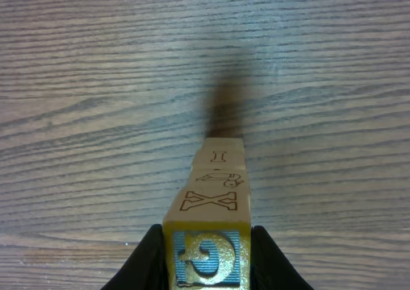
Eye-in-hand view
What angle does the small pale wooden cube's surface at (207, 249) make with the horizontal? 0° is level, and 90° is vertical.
16 deg.
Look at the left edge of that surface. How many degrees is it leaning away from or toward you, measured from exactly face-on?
2 deg away from me.
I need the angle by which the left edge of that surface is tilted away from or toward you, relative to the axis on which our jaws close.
1 deg toward me.
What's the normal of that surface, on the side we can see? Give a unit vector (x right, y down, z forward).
x=-0.04, y=0.01, z=-1.00
